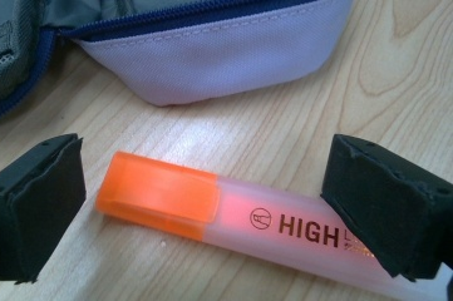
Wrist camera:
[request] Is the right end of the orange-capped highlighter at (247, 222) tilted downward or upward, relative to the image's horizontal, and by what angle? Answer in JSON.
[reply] {"direction": "down", "degrees": 20}
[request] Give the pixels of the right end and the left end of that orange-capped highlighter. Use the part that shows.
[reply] (447, 294) and (106, 172)
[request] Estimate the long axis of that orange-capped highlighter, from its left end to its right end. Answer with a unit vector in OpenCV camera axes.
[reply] [0.95, 0.32, 0.02]
